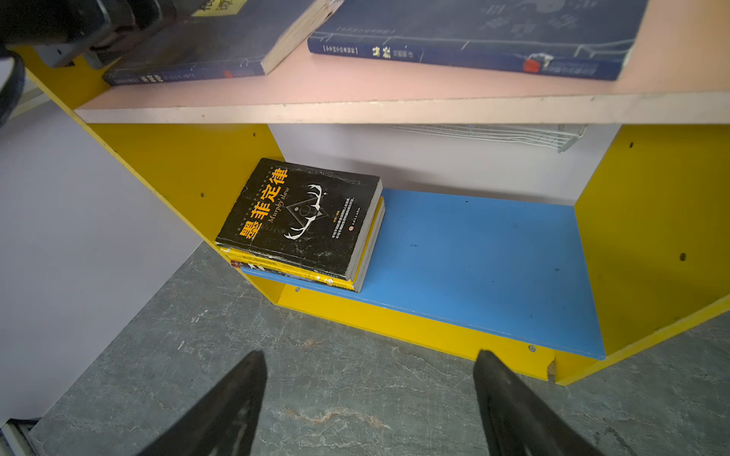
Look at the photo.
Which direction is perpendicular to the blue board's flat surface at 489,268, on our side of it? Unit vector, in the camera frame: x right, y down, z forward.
[-0.19, -0.60, -0.78]
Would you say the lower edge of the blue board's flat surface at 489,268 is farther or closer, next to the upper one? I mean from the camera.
closer
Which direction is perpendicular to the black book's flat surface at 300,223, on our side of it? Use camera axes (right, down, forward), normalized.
[-0.21, -0.50, -0.84]
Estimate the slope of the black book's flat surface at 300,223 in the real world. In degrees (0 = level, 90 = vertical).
7 degrees
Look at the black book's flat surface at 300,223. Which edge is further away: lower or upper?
the upper edge
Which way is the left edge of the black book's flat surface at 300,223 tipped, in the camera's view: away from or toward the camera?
away from the camera
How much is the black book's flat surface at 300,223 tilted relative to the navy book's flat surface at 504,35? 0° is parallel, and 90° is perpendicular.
5 degrees
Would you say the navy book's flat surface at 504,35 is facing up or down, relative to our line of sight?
up
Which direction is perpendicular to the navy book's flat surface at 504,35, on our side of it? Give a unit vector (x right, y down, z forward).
[-0.29, -0.51, -0.81]
